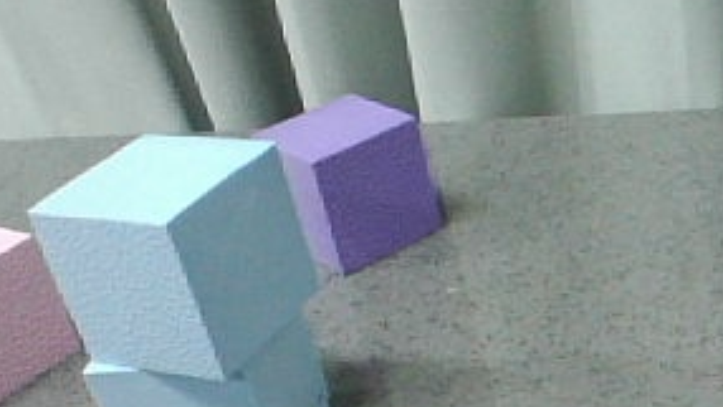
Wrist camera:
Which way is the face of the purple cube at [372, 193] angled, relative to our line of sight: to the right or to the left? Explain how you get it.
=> Normal (right, down, forward): [0.52, 0.24, -0.82]
Result: right
